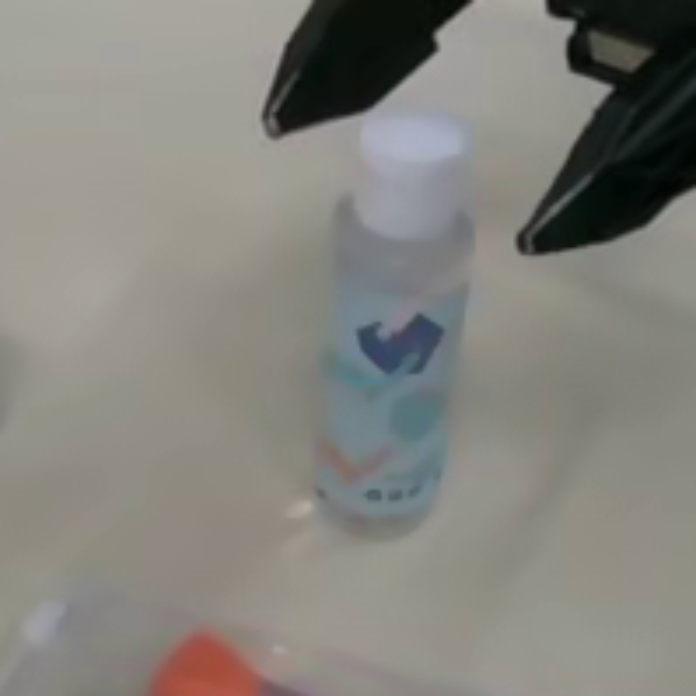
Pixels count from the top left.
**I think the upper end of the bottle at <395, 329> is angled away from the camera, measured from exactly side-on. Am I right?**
no

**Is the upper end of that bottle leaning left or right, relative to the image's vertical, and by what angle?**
right by 6°

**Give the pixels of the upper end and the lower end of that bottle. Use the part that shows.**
<418, 112> and <373, 534>

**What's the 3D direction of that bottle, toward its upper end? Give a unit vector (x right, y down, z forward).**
[0.07, -0.86, -0.51]

